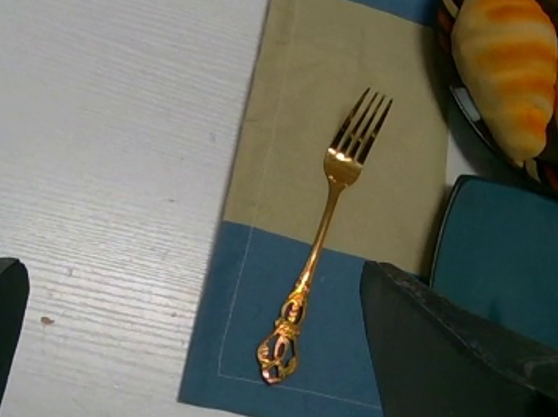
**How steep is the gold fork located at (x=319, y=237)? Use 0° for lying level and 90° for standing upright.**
1 degree.

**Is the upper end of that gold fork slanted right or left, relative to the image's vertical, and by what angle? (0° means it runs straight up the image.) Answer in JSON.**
{"direction": "right", "degrees": 19}

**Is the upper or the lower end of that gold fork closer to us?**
Lower.

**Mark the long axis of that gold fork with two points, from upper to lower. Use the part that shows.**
(x=369, y=89) and (x=268, y=383)

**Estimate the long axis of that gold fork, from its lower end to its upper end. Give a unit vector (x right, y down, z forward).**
x=0.32, y=-0.86, z=0.39

